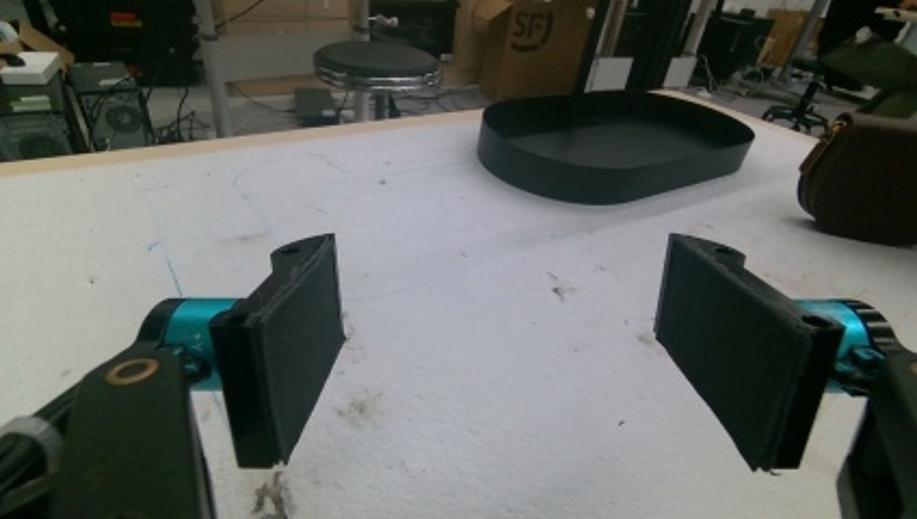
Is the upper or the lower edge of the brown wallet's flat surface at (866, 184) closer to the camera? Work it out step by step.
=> Normal (right, down, forward): x=-0.27, y=0.53, z=-0.81
Result: Upper
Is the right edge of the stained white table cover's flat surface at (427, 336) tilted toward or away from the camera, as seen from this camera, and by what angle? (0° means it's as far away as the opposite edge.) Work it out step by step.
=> Normal (right, down, forward): x=0.11, y=-0.81, z=-0.57
Result: Away by 6°
